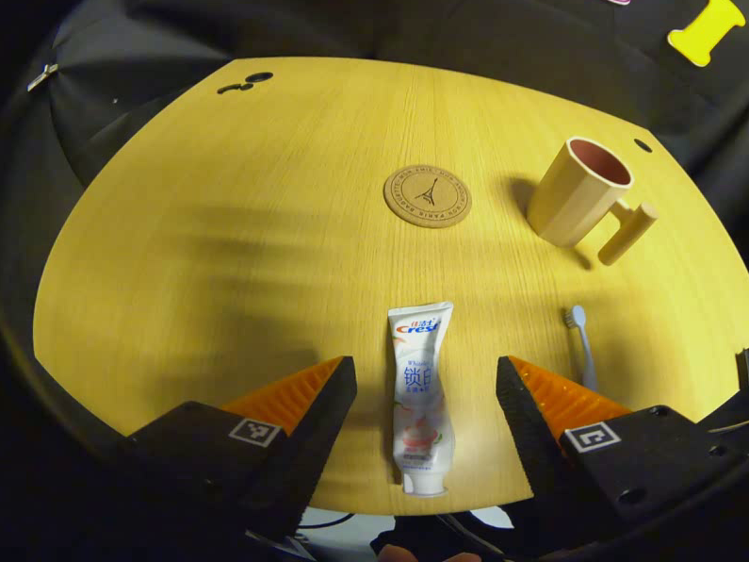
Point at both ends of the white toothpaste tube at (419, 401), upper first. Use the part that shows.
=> (415, 302) and (425, 496)
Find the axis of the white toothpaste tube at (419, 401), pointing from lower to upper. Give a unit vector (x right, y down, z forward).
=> (0.05, -0.88, 0.48)
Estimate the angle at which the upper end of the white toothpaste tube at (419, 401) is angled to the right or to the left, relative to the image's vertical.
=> Left by 3°
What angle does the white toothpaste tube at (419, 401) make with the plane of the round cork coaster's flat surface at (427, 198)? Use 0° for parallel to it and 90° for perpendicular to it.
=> 5°
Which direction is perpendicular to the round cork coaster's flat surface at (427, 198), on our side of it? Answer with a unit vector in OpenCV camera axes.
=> (0.05, -0.40, -0.91)
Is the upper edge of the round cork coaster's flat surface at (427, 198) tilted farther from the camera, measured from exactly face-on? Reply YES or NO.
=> YES
